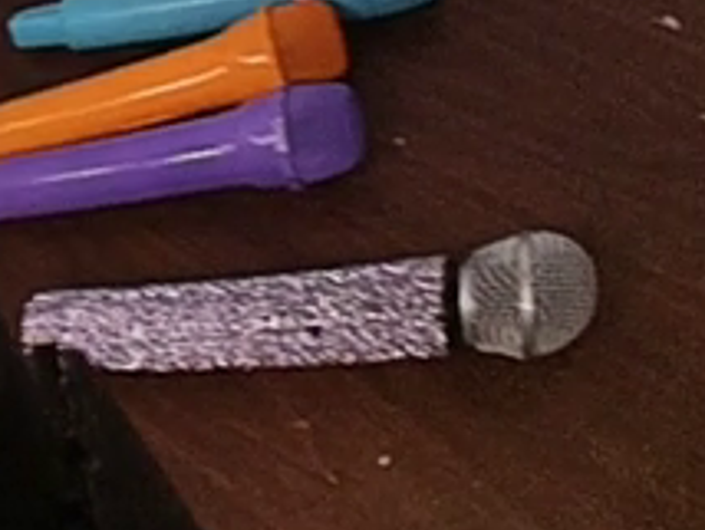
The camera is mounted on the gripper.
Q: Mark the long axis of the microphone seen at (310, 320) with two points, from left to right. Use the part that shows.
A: (23, 333) and (595, 284)
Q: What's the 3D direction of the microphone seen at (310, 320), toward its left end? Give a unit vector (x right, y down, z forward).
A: [-0.97, 0.08, 0.21]
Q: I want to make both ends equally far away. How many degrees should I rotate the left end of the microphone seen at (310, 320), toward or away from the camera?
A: turn it toward the camera by 15°
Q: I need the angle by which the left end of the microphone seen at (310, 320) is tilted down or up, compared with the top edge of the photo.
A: down by 5°
